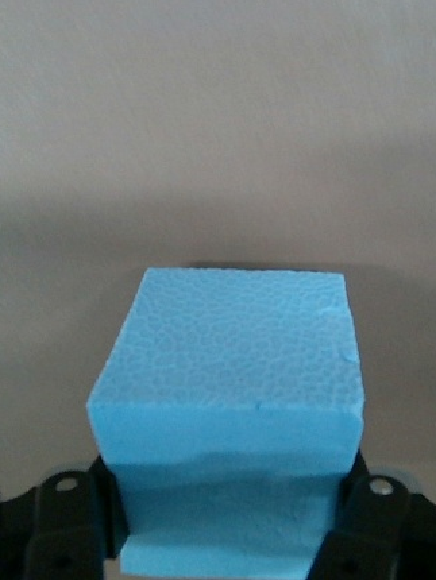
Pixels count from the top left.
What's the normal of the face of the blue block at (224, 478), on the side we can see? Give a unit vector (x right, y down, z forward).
[-0.07, 0.53, -0.84]
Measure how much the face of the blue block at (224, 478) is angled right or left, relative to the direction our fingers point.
right by 1°
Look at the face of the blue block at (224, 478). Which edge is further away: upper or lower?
lower
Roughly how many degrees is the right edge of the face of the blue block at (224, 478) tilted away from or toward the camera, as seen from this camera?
toward by 5°
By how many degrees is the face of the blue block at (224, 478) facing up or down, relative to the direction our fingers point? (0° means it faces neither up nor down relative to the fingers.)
down by 24°
